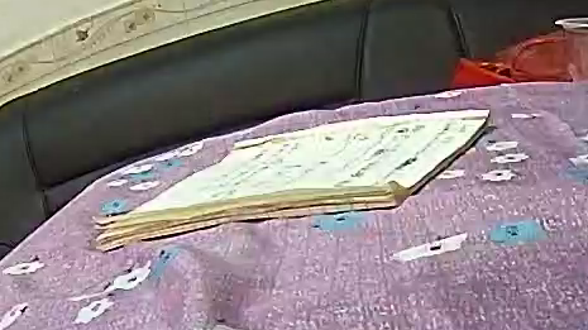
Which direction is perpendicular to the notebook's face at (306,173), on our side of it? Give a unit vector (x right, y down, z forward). x=-0.19, y=-0.96, z=-0.22
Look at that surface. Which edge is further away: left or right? left
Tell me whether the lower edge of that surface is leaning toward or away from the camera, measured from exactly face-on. toward
